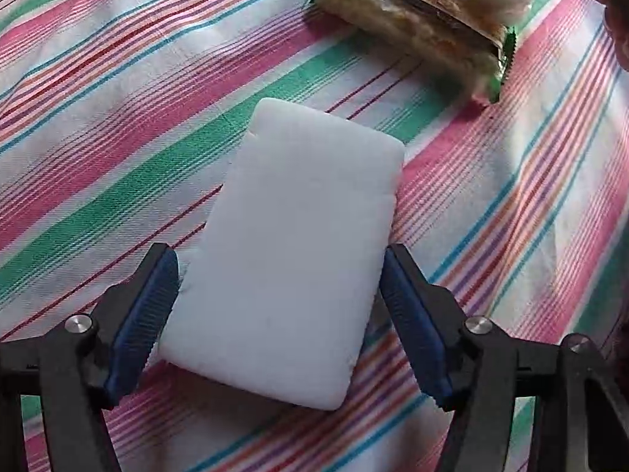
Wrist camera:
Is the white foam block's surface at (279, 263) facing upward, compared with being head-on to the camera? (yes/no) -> yes
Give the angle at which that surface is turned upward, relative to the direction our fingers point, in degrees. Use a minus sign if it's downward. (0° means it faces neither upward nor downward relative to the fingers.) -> 42
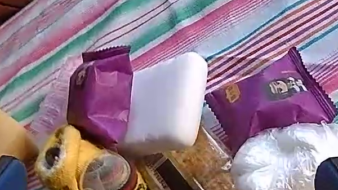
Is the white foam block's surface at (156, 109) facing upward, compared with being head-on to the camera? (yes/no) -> yes
